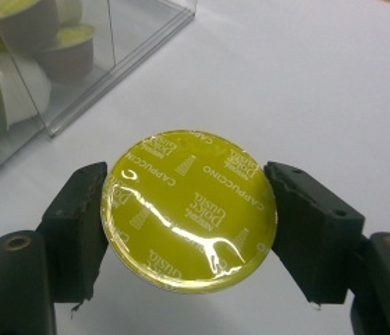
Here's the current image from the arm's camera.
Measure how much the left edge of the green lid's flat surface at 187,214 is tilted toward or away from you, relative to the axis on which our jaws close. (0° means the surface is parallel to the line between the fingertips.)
Toward by 2°

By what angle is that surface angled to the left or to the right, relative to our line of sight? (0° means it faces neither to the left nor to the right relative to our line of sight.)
Right by 7°

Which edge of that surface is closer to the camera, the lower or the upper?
Lower

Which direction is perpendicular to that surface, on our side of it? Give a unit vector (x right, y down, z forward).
(0.14, -0.45, -0.88)

